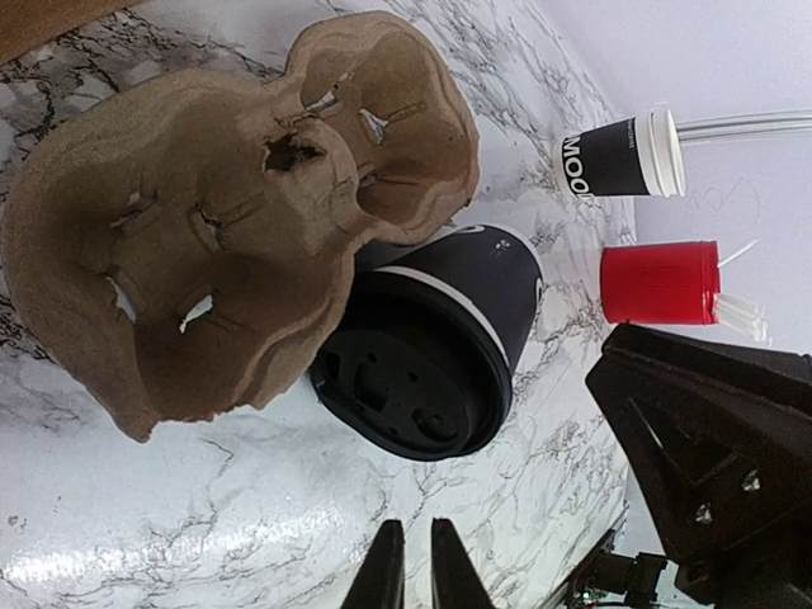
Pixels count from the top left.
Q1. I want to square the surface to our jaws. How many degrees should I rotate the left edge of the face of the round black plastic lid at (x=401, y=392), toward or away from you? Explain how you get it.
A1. Normal (right, down, forward): x=-0.45, y=0.48, z=-0.75
Line between the fingertips: x=1.00, y=-0.02, z=-0.03
Result: Turn it 26° toward me.

